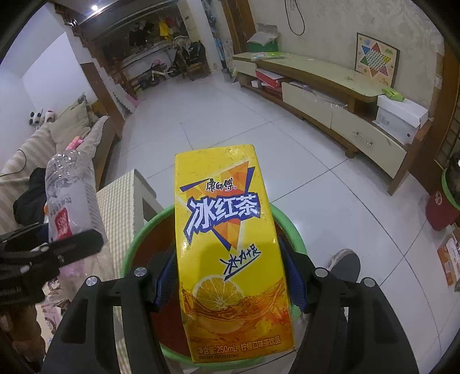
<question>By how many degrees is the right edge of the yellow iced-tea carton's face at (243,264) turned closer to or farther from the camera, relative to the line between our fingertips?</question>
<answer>1° farther from the camera</answer>
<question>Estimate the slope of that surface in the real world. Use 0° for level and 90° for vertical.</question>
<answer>20°</answer>
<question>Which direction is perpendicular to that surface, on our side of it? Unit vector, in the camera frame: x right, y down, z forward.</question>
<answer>[0.03, -0.45, -0.89]</answer>
